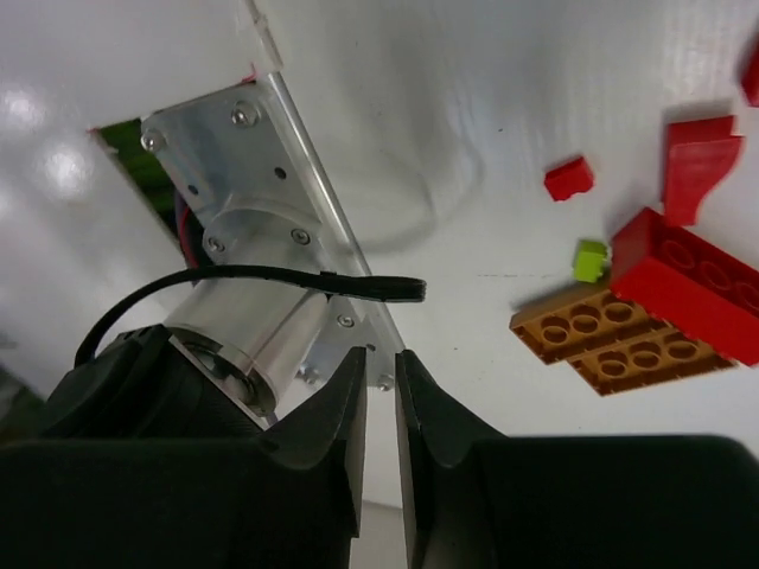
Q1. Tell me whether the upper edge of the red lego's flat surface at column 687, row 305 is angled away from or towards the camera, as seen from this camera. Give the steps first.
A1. Normal (right, down, forward): (-0.35, 0.63, -0.70)
Result: towards

